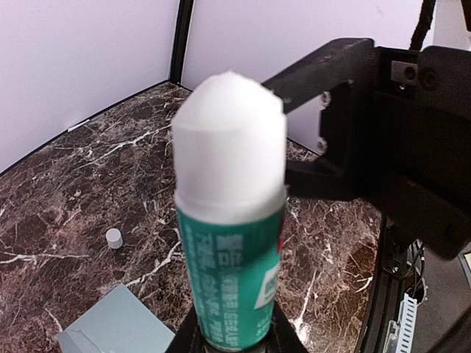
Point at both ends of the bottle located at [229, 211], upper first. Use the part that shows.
[221, 72] and [238, 351]
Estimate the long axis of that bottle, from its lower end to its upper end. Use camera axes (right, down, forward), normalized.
(-0.05, -0.95, -0.32)
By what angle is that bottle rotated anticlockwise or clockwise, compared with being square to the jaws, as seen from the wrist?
2° anticlockwise
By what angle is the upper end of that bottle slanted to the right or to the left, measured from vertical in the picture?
4° to the left
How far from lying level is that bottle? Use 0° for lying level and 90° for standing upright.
59°
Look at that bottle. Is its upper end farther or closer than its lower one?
Closer
